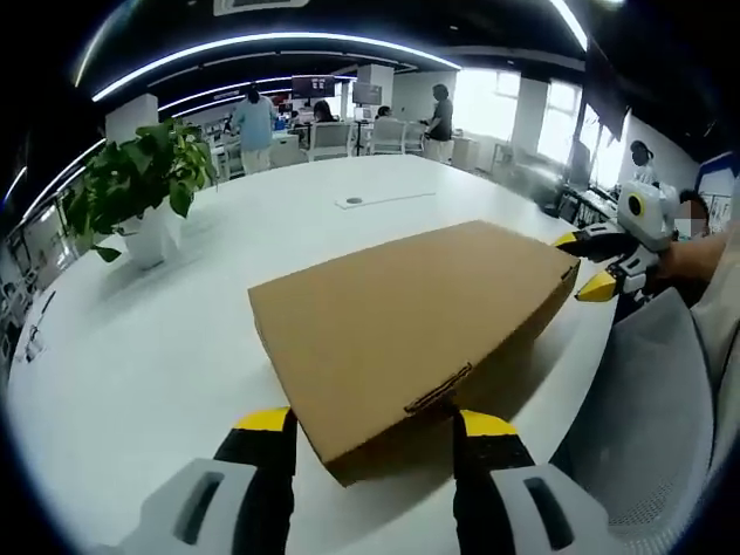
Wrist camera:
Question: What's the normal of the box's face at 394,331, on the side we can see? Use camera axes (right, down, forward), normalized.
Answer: [-0.07, -0.84, -0.53]

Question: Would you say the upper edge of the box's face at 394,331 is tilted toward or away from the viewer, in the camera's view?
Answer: Away

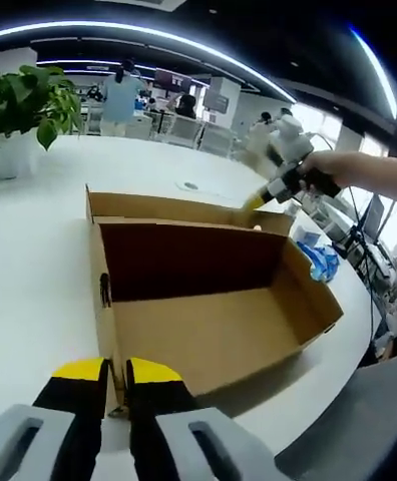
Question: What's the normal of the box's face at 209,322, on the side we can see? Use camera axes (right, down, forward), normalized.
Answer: [0.36, -0.76, -0.54]

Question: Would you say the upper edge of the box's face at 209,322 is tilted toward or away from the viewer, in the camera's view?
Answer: Away

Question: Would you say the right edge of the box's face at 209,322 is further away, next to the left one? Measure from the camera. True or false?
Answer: True

